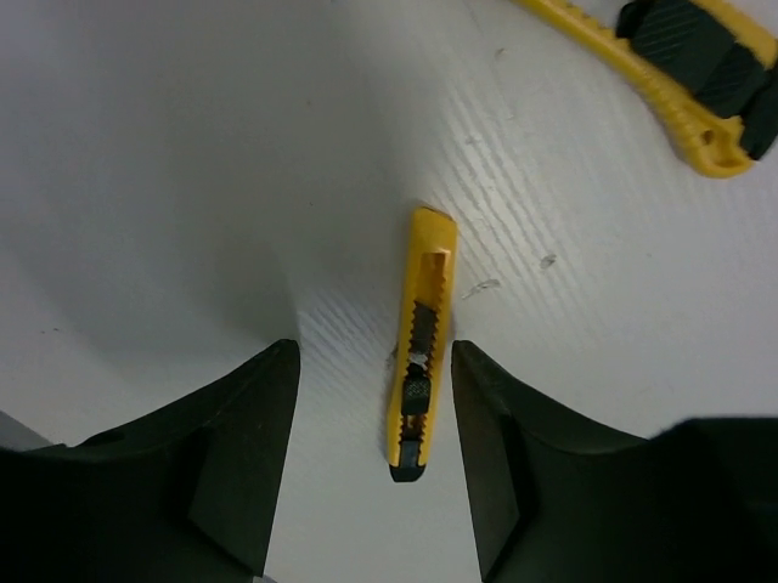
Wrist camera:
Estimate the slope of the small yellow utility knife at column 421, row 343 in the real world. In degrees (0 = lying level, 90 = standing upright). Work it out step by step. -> Ends: upper column 438, row 209; lower column 403, row 482
Axis, lower to upper (right, down, forward): [0.08, -0.90, -0.43]
Up: [0.09, 0.47, -0.88]
Result: 3 degrees
